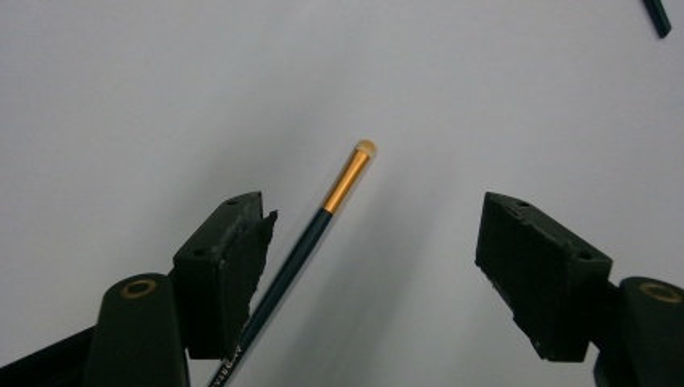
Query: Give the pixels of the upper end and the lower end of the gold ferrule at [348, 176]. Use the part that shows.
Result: [369, 141] and [326, 210]
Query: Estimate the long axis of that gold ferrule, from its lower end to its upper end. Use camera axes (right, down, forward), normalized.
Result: (0.52, -0.84, 0.19)
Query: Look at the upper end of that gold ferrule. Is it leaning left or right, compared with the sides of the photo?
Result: right
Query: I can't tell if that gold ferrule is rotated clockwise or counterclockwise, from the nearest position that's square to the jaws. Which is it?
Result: clockwise
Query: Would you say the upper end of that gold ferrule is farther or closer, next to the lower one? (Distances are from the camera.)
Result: farther
